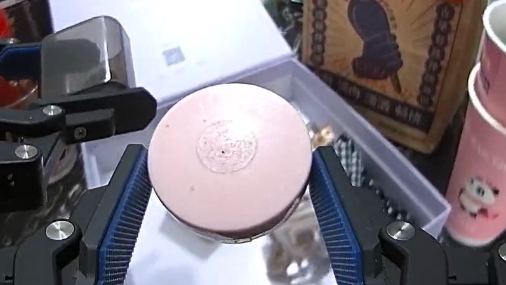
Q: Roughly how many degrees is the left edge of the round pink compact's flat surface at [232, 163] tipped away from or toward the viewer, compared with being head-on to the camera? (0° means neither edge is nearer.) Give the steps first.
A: Normal (right, down, forward): (-0.04, -0.39, -0.92)
Result: Away by 5 deg
